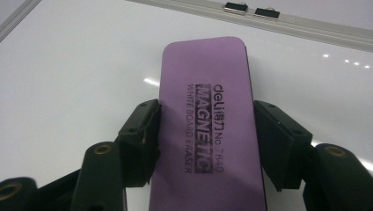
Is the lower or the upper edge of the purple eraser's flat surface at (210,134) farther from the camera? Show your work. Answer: Normal (right, down, forward): (-0.16, -0.34, -0.93)
Result: the upper edge
